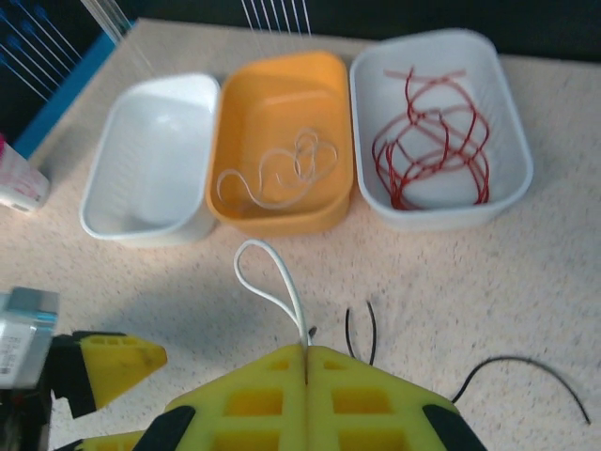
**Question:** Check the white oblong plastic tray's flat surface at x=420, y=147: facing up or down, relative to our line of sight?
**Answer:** Up.

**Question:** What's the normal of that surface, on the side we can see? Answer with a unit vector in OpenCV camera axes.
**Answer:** (-0.22, -0.43, -0.87)

